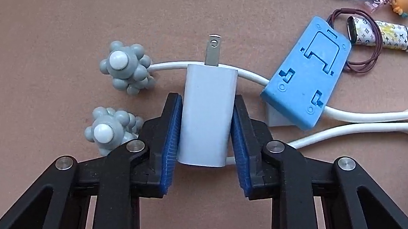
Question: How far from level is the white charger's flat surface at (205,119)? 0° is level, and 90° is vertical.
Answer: 15°

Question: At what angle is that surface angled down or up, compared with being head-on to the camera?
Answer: down by 10°

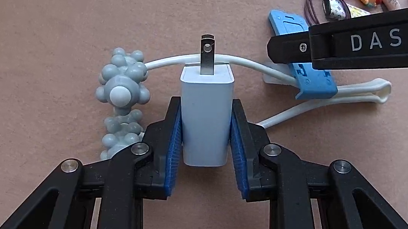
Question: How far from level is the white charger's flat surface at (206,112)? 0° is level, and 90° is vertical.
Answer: 29°

